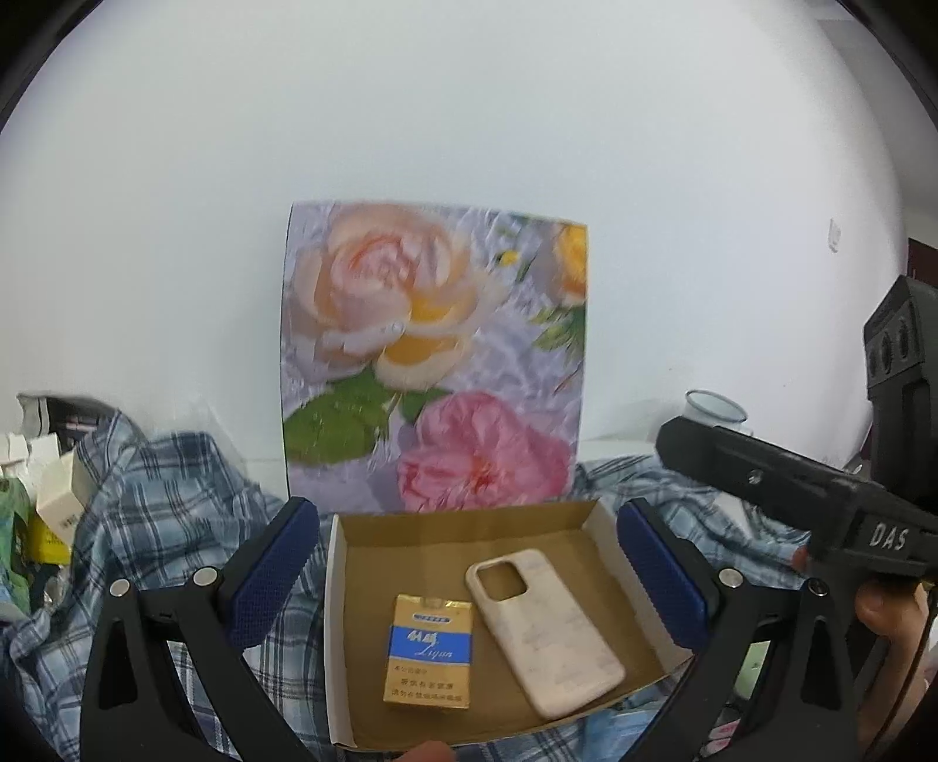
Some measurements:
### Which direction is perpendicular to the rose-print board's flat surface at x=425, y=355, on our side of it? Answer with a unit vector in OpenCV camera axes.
[0.21, 0.10, -0.97]

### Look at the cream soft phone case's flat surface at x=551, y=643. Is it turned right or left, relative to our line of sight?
right

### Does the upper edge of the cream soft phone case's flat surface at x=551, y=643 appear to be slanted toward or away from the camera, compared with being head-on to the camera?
away from the camera

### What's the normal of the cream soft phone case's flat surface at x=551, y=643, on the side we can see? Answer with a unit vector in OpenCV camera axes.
[0.12, -0.90, -0.41]

